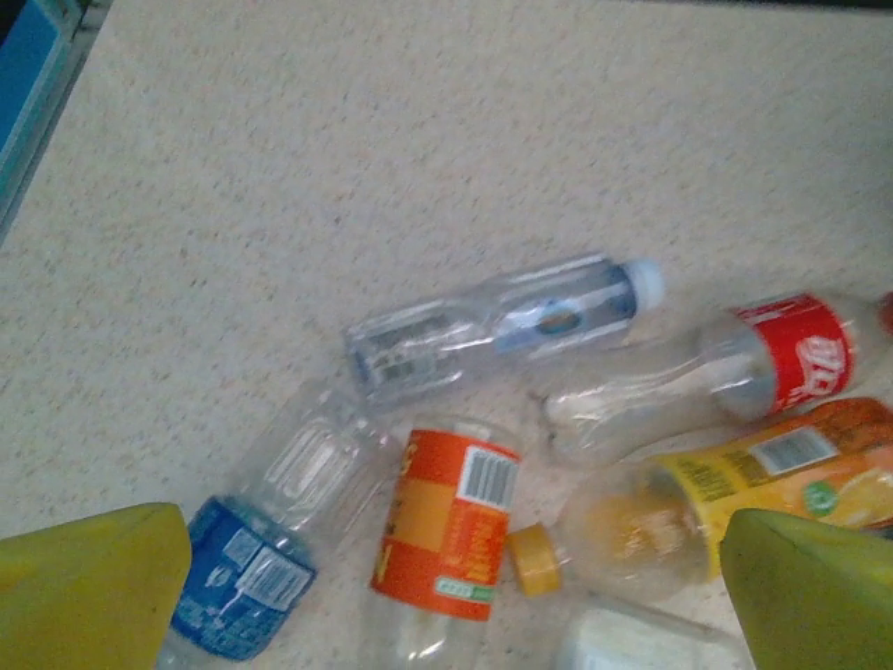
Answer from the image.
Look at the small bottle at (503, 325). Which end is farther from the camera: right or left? Right.
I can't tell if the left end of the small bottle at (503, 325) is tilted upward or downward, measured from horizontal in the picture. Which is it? Down.
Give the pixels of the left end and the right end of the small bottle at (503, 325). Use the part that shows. (352, 370) and (661, 278)
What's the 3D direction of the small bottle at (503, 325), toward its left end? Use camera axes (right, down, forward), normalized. x=-0.94, y=0.28, z=-0.19
